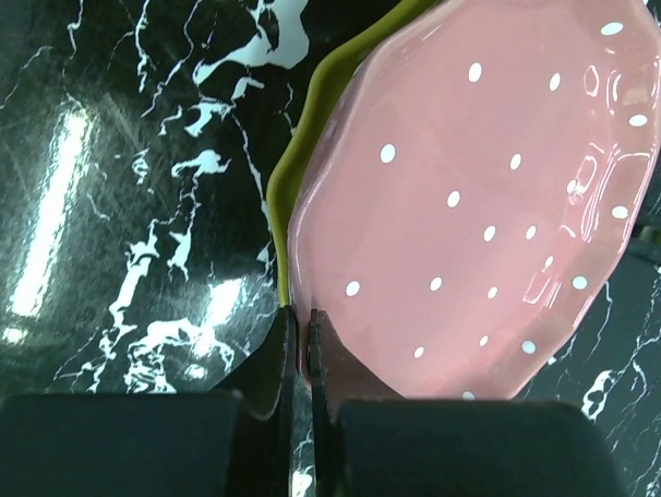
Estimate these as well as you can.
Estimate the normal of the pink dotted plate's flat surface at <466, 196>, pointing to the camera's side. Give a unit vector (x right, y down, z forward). [0.44, 0.32, -0.84]
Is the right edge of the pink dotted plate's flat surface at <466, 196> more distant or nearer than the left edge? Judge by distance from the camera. More distant
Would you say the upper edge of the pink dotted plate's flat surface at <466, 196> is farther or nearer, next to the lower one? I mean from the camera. Nearer
